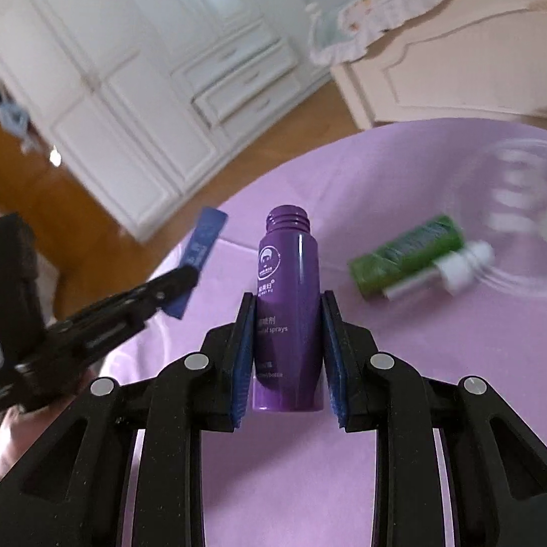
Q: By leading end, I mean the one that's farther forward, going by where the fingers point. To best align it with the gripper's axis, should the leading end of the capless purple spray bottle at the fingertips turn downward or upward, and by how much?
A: Turn it downward by 45°
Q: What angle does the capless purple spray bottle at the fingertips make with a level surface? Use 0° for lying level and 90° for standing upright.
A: 15°
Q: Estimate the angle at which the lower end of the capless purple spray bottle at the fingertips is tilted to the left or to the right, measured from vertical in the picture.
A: 0°
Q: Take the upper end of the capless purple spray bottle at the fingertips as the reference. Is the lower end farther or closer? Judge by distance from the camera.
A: Closer
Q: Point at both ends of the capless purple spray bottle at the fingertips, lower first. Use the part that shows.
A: x=289, y=412 and x=288, y=204
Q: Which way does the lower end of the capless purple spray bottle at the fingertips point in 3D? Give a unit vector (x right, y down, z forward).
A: x=-0.02, y=0.93, z=-0.38
